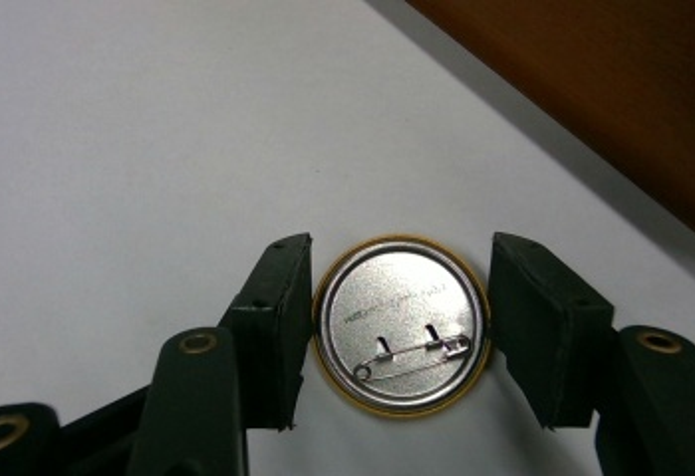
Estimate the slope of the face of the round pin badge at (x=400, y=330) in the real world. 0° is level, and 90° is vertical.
3°
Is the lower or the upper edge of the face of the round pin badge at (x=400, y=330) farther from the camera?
upper
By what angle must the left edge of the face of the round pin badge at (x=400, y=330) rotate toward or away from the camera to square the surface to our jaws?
turn it 4° toward the camera
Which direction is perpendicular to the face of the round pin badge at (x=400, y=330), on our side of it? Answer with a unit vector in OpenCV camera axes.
[-0.10, -0.35, -0.93]
